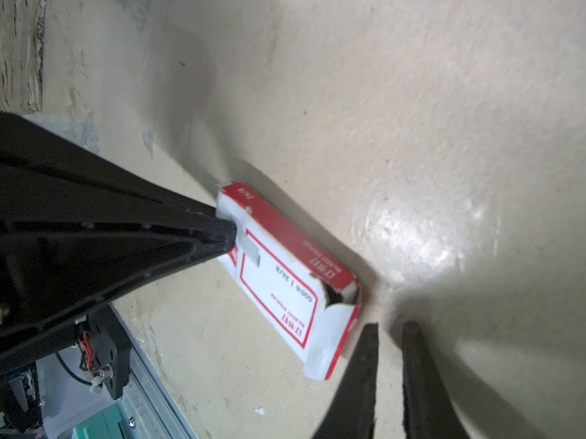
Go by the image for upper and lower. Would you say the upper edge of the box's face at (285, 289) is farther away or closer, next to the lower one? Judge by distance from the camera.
Closer
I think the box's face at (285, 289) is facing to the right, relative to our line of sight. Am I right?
No
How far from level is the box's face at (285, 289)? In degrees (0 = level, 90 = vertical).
3 degrees
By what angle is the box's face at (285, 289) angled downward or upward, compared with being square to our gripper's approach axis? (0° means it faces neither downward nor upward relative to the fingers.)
Upward by 15 degrees
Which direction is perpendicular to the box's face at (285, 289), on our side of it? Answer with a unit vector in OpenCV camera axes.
(-0.77, 0.25, -0.59)
